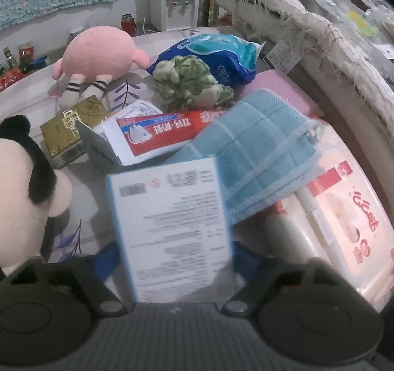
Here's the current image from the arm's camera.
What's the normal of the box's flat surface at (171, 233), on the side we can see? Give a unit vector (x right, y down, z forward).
x=0.16, y=-0.04, z=-0.99
